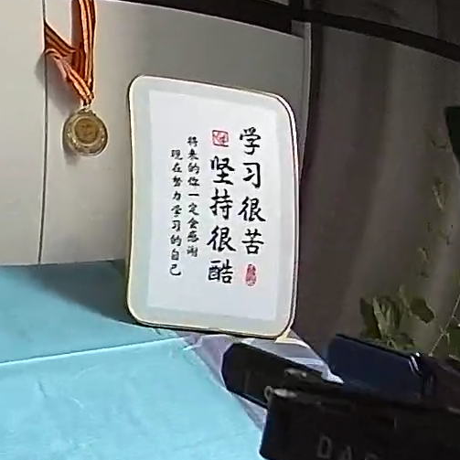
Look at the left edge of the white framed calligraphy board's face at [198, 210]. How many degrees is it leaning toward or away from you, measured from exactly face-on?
Toward by 20 degrees.
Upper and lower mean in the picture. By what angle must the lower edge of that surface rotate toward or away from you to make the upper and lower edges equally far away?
Turn it away from me by 7 degrees.
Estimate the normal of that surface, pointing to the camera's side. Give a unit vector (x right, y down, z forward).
(0.39, -0.09, -0.92)
